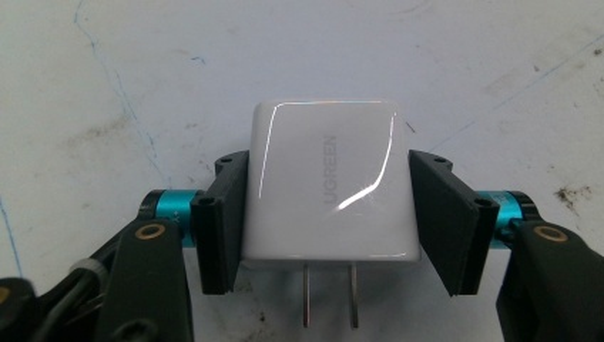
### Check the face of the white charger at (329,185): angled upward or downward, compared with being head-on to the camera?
Up

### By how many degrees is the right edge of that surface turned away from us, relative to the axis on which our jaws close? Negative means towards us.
-1

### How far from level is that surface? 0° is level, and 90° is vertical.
3°

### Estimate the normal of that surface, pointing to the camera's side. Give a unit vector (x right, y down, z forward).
(-0.02, -0.35, -0.94)

